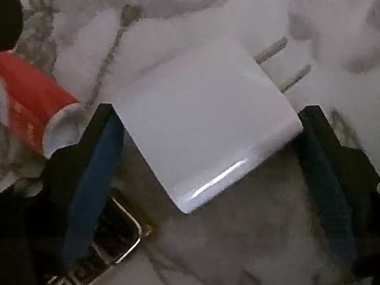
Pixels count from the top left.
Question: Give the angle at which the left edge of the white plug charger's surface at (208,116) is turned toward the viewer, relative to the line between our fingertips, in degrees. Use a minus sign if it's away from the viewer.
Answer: -5

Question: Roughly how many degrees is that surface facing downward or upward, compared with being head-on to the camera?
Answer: up by 13°

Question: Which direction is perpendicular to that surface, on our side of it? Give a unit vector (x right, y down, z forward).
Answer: x=-0.11, y=-0.17, z=-0.98

